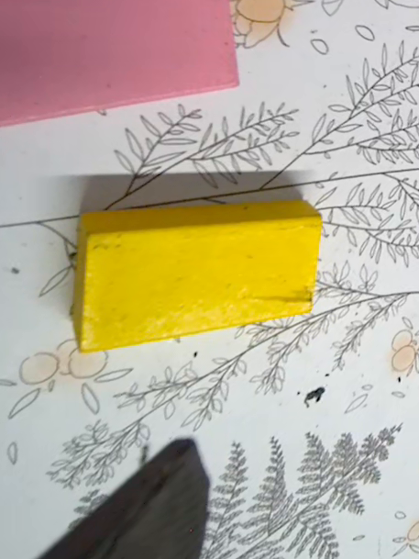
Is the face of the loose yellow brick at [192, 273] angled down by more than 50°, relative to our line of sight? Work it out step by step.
Normal (right, down, forward): x=0.28, y=0.42, z=-0.87
Result: No.
